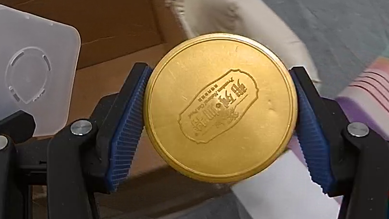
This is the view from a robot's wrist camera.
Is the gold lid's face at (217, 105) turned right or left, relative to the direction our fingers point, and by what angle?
11° left
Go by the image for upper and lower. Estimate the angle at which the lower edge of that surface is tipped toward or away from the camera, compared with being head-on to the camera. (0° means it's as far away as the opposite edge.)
4° toward the camera
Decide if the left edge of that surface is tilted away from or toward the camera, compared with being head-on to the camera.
away from the camera
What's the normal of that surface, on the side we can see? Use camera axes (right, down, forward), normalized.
[-0.22, -0.06, -0.97]
